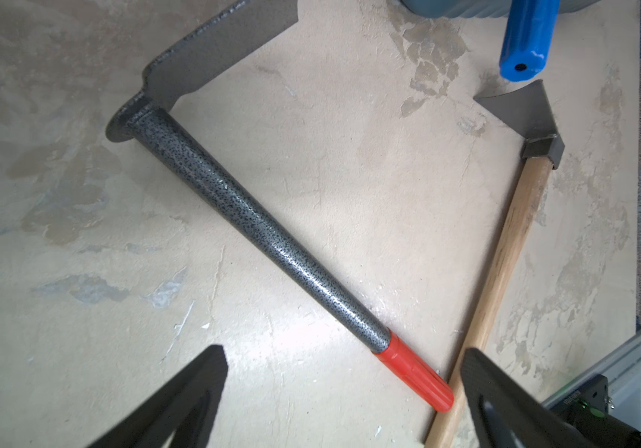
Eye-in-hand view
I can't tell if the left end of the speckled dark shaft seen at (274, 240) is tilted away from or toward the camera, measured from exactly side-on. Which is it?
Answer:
Toward
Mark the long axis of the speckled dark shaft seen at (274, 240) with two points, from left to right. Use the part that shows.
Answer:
(138, 111) and (387, 347)
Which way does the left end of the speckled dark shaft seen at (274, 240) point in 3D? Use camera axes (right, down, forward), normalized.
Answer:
[-0.68, -0.68, -0.28]
